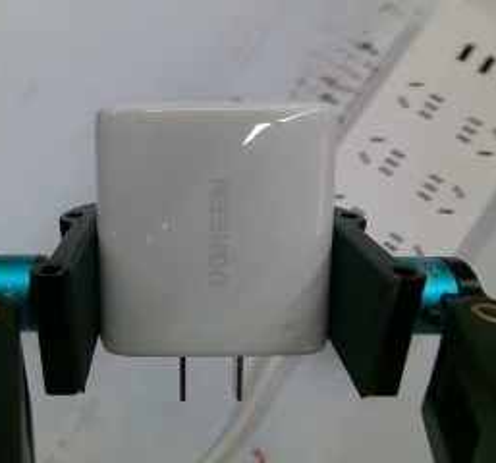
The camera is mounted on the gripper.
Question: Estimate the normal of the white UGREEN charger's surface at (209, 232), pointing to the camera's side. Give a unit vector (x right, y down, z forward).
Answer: [0.16, 0.13, -0.98]

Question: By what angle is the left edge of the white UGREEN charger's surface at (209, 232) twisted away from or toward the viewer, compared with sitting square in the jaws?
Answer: Away from the viewer by 1 deg.

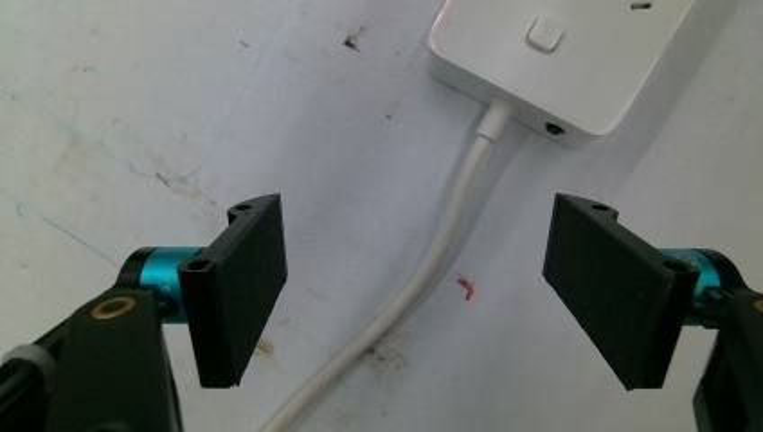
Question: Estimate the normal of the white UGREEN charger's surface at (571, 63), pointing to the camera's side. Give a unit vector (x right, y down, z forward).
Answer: [-0.14, -0.01, -0.99]

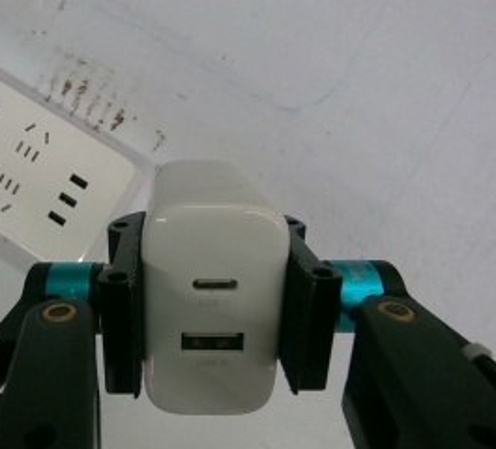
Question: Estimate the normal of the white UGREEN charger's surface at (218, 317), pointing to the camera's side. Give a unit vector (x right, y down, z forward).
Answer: [0.21, 0.29, -0.93]

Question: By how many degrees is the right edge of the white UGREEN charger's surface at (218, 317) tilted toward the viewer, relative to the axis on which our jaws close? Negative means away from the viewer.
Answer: 0

